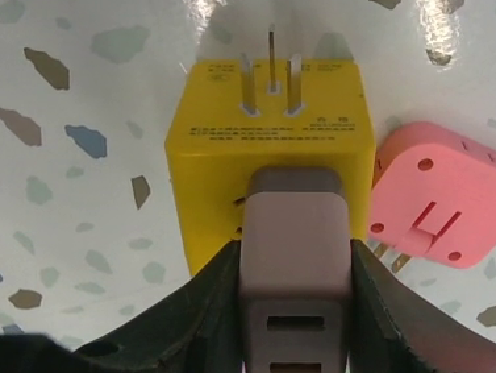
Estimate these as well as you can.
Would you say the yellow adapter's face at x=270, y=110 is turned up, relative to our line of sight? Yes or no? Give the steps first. Normal (right, down, forward): [-0.04, -0.73, -0.68]
Result: Yes.
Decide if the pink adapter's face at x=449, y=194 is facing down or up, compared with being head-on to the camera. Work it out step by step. Normal (right, down, forward): [-0.06, 0.61, -0.79]
Result: Down.
